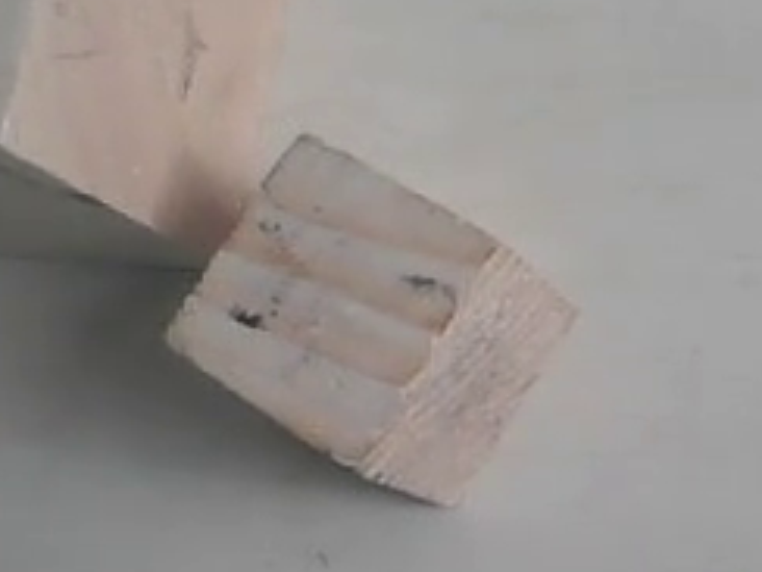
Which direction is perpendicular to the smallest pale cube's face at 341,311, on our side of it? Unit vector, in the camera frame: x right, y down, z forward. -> (-0.42, -0.28, -0.86)
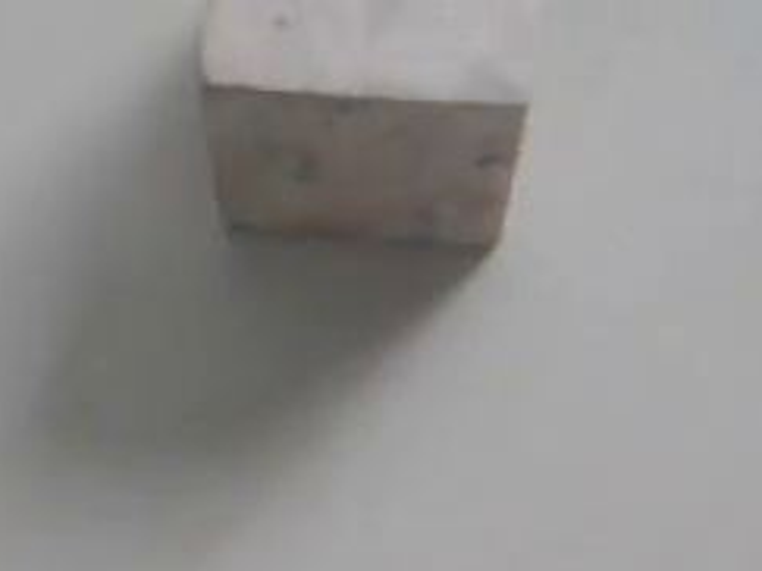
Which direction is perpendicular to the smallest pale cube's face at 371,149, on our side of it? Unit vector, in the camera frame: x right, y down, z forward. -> (-0.09, 0.91, -0.40)
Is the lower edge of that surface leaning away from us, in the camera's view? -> Yes
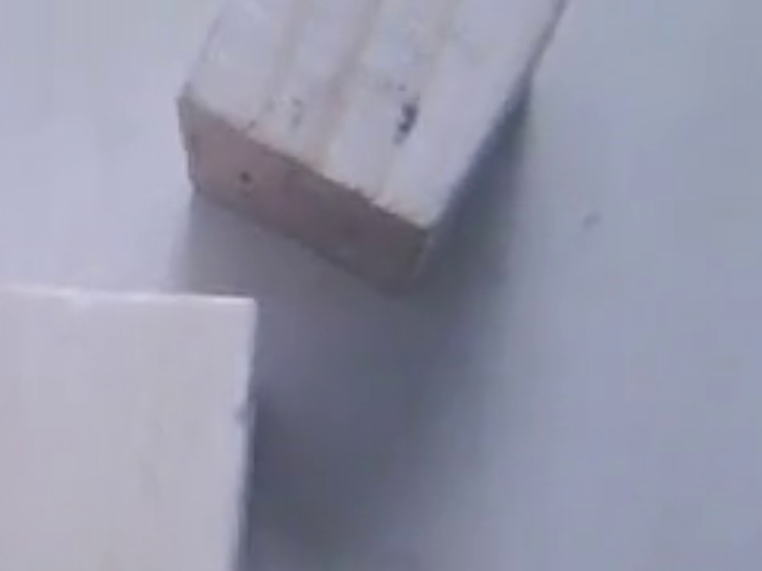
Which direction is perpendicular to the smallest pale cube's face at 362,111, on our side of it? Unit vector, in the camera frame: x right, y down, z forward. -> (0.08, -0.19, -0.98)
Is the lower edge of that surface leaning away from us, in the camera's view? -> No
